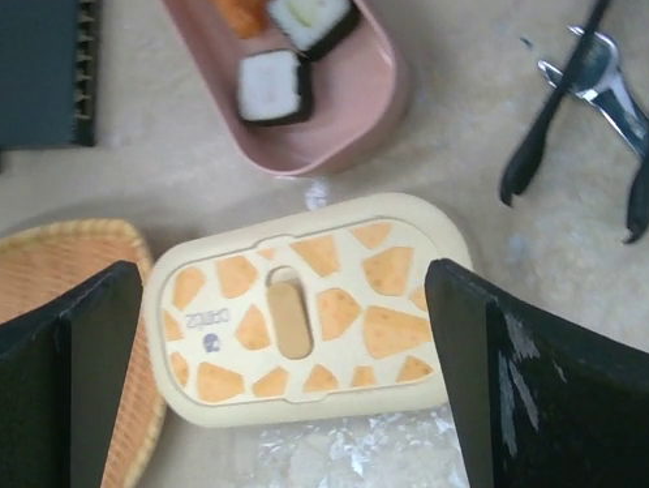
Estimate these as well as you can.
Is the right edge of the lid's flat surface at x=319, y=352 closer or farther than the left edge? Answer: closer
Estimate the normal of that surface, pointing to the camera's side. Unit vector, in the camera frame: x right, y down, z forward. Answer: [-0.38, 0.02, -0.93]
